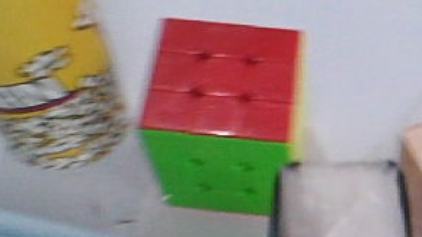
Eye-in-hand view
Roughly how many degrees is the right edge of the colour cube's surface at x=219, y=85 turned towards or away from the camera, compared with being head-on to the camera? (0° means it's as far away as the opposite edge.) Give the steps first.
Normal (right, down, forward): x=-0.09, y=-0.60, z=-0.80
Result: 6° towards
